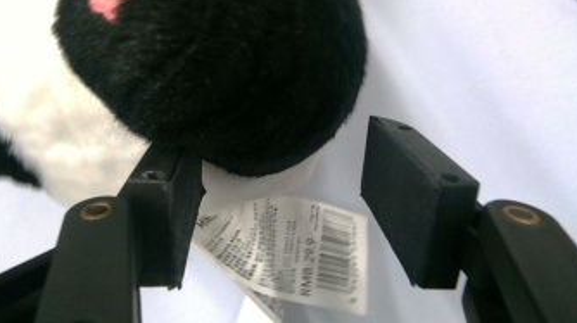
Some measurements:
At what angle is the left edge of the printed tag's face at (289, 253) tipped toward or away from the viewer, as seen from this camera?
1° away from the viewer

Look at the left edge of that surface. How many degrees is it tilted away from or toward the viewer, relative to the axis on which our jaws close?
8° away from the viewer

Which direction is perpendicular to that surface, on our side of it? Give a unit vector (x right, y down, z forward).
x=-0.03, y=-0.24, z=-0.97

